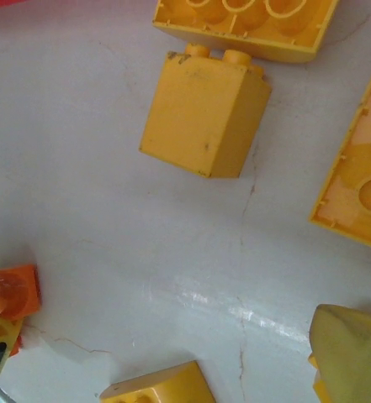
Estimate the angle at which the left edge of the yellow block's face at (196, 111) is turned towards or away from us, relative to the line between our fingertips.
away by 34°
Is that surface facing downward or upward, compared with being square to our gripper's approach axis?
up
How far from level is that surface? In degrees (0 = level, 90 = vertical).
1°
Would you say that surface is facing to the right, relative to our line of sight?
no
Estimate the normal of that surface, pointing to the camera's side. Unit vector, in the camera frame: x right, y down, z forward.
[-0.46, 0.06, -0.89]
